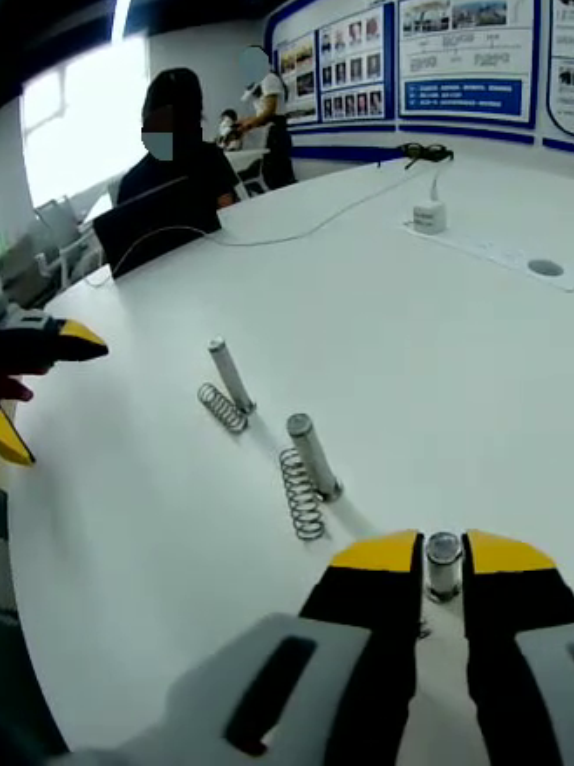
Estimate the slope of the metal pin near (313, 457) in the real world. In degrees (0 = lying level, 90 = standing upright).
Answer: 89 degrees
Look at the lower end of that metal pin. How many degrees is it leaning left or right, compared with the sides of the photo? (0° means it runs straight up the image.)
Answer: Right by 25 degrees
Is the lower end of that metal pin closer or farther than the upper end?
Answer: Farther
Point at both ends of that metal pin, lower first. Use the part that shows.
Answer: (334, 499) and (294, 414)
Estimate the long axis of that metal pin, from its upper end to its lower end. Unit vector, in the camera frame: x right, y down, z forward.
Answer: (0.28, 0.72, 0.63)
